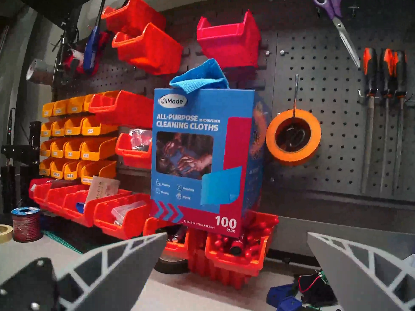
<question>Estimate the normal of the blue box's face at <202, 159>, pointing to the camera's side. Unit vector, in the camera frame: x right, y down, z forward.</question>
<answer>[-0.41, 0.04, -0.91]</answer>
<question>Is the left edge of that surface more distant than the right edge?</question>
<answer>Yes.</answer>
